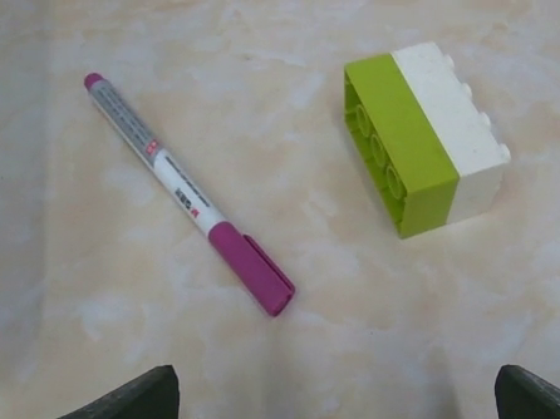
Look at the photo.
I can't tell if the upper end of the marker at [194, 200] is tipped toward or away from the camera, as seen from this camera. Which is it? away
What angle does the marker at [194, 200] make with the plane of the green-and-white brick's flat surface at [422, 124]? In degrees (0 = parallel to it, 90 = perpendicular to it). 1°
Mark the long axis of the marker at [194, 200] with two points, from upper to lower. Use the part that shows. [86, 77] and [286, 306]
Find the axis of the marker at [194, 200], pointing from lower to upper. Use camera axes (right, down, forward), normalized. (-0.59, -0.62, 0.51)
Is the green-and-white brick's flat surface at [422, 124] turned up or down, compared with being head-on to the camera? up
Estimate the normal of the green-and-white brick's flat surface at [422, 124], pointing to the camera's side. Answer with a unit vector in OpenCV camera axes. (-0.12, -0.54, -0.83)
